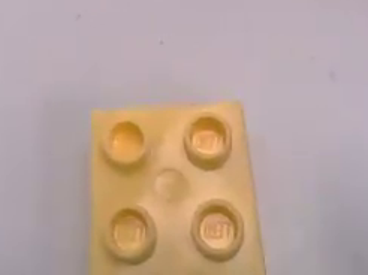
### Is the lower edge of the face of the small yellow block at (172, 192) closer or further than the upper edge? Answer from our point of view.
Closer

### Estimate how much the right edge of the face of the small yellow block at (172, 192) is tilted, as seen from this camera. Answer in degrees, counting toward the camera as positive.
2

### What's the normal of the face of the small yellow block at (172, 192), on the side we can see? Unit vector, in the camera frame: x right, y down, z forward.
(-0.01, -0.28, -0.96)

